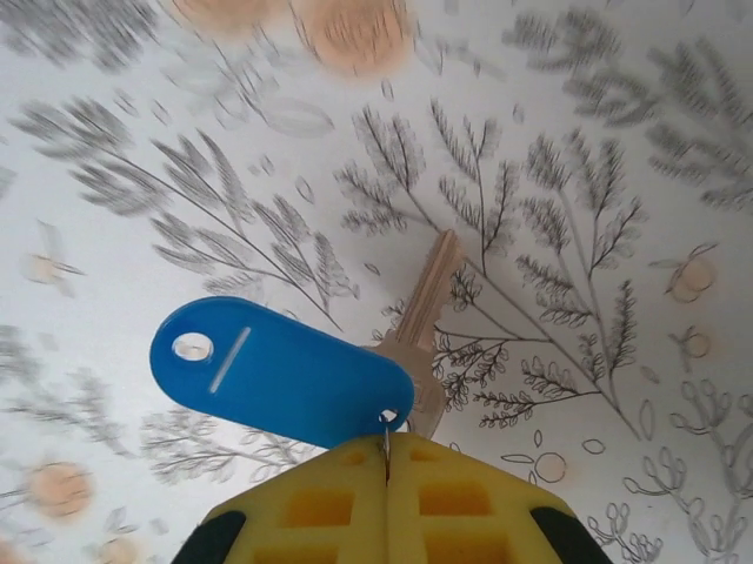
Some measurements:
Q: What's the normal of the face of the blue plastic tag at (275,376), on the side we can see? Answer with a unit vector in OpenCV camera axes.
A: x=0.24, y=0.26, z=-0.94
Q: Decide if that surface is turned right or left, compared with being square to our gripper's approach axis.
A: right
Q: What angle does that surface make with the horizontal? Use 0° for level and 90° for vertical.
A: 20°
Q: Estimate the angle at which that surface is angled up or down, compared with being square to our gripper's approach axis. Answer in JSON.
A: {"direction": "up", "degrees": 9}
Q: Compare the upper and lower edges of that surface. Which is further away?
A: lower
